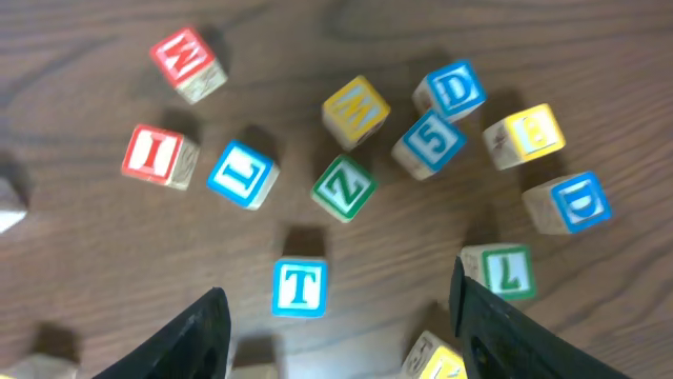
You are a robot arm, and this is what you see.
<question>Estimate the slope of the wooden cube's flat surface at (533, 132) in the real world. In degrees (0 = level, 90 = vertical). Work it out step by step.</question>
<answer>Normal (right, down, forward): x=0.02, y=-0.01, z=-1.00
Up: x=0.05, y=-0.12, z=-0.99
Result: 6 degrees</answer>
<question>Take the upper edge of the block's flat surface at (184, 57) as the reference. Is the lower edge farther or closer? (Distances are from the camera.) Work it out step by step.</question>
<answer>Normal (right, down, forward): x=0.07, y=-0.08, z=-0.99
Result: Closer</answer>
